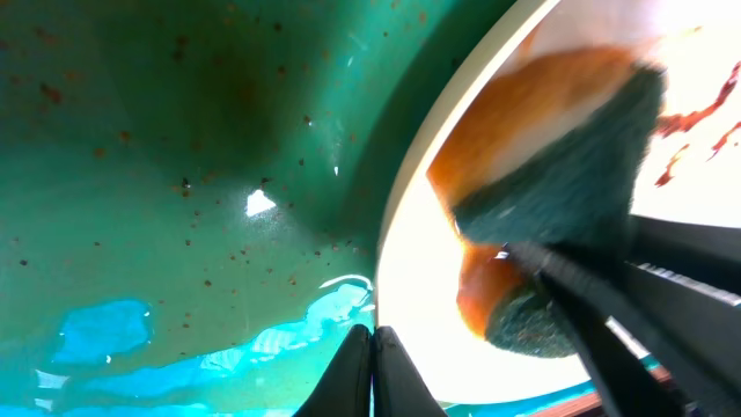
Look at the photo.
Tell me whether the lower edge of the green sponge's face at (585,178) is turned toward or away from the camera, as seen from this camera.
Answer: away from the camera
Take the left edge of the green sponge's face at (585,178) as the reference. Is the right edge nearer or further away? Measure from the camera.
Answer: further away
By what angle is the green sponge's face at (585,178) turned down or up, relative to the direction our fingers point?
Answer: 2° down
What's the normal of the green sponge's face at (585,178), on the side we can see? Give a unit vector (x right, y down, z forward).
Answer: [0.15, 0.46, -0.87]
